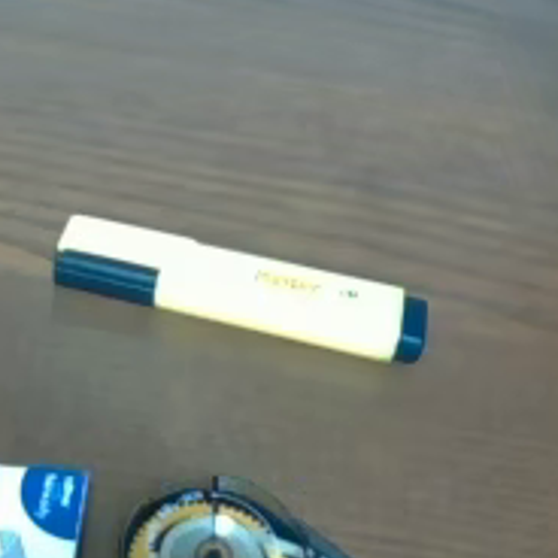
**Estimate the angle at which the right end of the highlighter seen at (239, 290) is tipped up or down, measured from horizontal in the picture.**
down by 13 degrees

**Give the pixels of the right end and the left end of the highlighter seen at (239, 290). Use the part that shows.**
(427, 334) and (57, 248)

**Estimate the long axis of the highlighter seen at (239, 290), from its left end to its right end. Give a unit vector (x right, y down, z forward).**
(0.97, 0.23, 0.01)

